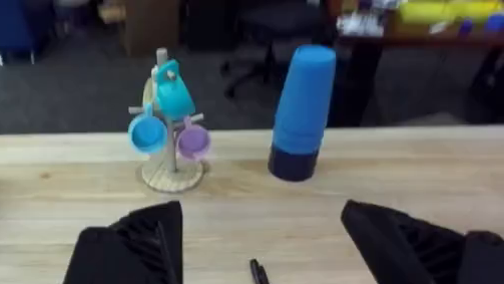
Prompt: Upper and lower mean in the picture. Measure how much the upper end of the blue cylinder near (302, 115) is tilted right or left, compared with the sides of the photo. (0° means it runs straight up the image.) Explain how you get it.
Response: Ends: upper (317, 45); lower (288, 180)
Result: 12 degrees right

